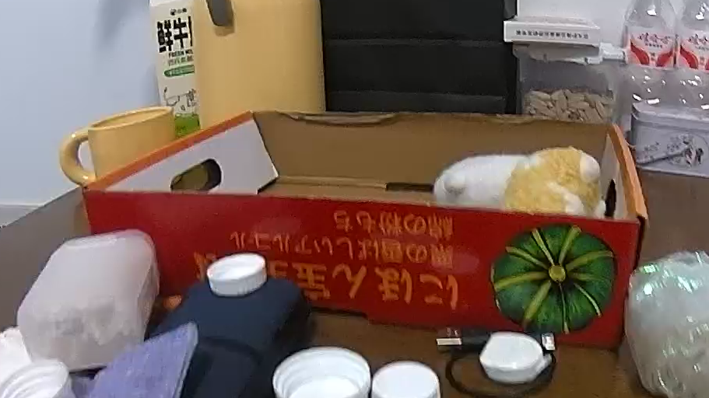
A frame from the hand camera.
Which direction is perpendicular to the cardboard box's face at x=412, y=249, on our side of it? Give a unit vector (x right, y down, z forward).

x=-0.34, y=0.36, z=-0.87

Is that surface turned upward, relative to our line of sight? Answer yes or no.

No.

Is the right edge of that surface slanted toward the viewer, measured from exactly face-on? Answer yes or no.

Yes.

